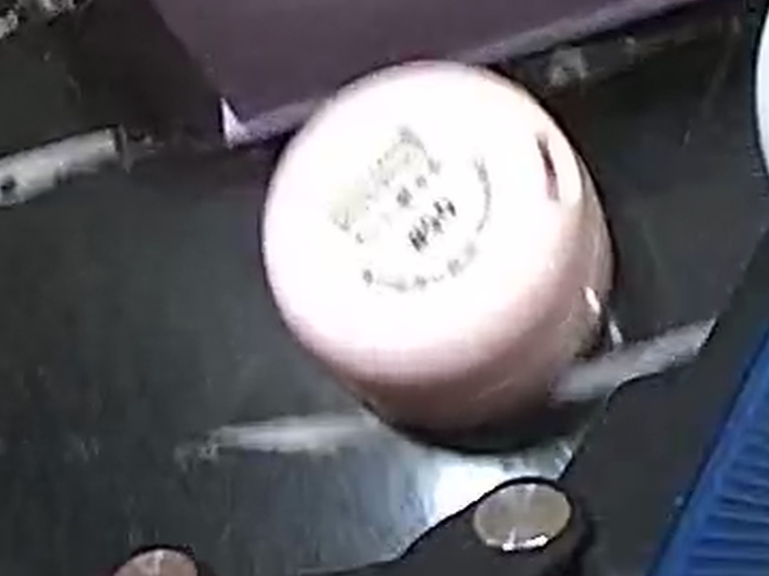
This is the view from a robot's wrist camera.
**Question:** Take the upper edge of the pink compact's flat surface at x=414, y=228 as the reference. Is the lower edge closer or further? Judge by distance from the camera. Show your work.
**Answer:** Normal (right, down, forward): (-0.36, -0.38, -0.85)
Result: closer

